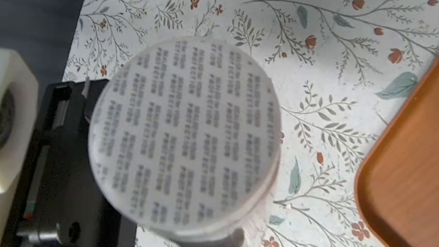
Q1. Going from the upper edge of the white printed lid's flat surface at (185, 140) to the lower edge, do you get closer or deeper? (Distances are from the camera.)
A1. closer

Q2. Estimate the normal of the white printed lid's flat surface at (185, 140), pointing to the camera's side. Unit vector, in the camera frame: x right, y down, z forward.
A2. (-0.07, -0.36, -0.93)

